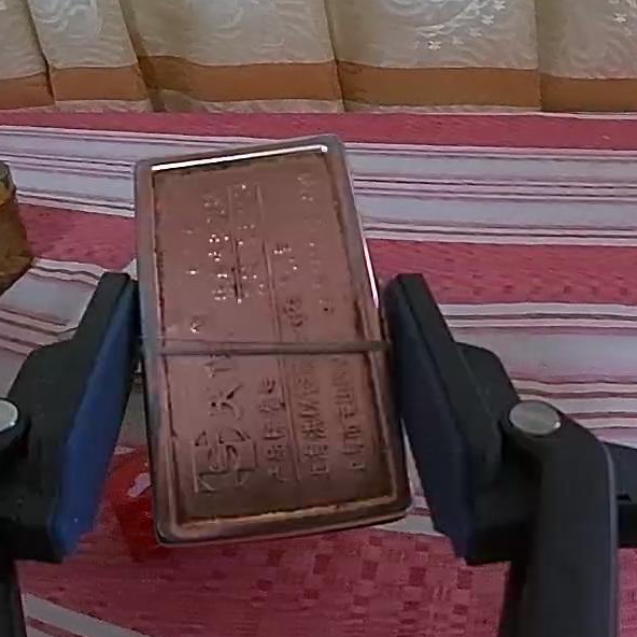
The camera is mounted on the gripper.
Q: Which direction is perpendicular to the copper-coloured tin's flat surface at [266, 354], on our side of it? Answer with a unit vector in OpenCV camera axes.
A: x=0.03, y=-0.34, z=-0.94
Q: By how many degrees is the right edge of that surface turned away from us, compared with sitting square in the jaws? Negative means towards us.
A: -3
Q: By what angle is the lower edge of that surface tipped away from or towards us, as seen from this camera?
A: towards by 17 deg
